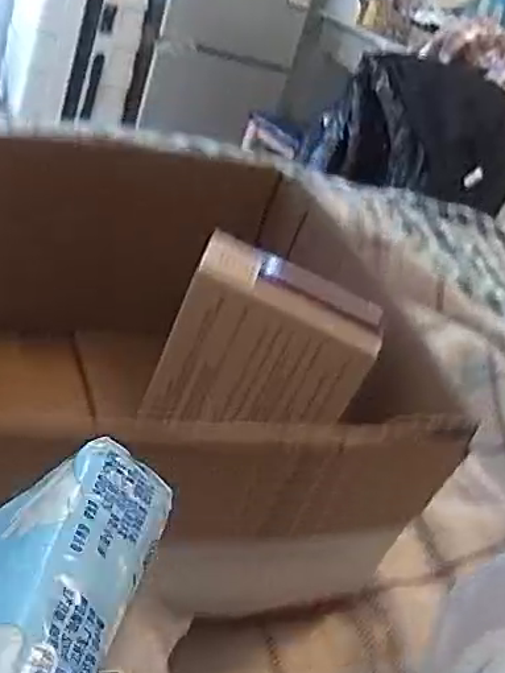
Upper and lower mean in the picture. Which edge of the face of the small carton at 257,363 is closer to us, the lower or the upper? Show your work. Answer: Normal (right, down, forward): [-0.15, 0.43, -0.89]
Result: upper
